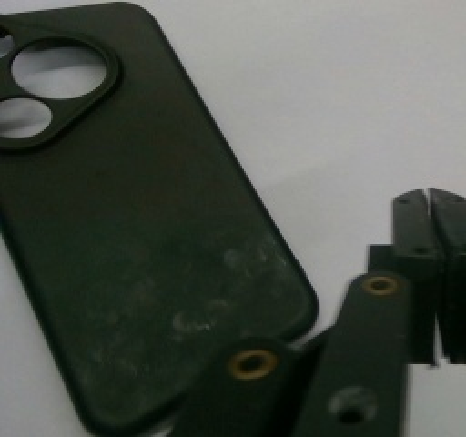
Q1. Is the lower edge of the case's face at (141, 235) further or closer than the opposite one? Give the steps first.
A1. Normal (right, down, forward): [-0.02, -0.39, -0.92]
Result: Closer

